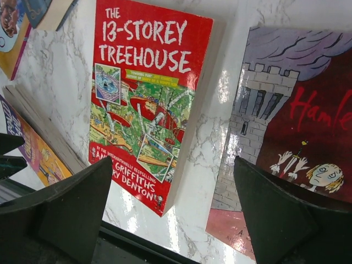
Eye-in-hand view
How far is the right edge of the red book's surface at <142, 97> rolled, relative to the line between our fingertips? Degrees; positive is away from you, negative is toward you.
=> -35
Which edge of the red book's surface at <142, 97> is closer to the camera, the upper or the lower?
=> upper
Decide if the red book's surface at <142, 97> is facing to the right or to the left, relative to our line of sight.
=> left
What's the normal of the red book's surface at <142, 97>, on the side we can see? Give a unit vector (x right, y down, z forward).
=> x=-0.57, y=0.26, z=-0.78
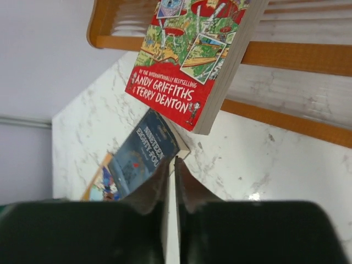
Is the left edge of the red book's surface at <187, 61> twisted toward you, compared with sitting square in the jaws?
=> nope
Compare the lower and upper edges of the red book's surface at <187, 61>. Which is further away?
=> upper
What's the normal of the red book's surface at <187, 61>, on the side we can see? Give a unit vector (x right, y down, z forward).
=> x=-0.68, y=-0.13, z=-0.72
